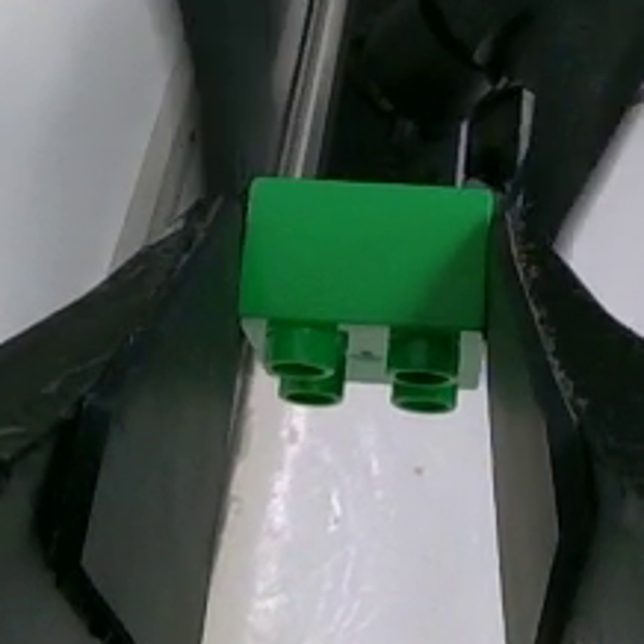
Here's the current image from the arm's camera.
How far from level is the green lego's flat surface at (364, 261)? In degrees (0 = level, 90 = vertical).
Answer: 36 degrees.
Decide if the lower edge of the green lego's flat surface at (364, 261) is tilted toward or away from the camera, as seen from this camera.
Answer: Toward.
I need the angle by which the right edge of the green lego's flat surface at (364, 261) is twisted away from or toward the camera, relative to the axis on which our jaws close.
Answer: Toward by 2 degrees.
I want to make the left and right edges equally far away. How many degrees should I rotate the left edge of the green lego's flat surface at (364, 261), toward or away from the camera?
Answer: Turn it toward the camera by 4 degrees.
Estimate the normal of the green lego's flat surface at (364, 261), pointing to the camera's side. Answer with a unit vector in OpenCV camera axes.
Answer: x=-0.11, y=-0.24, z=-0.96
